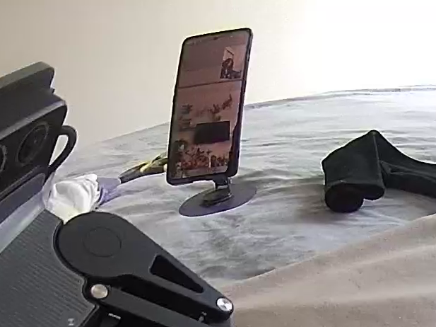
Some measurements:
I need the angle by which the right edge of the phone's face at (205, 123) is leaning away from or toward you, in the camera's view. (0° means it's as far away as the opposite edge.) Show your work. Normal (right, down, forward): (-0.30, -0.17, -0.94)
Result: Toward by 19°
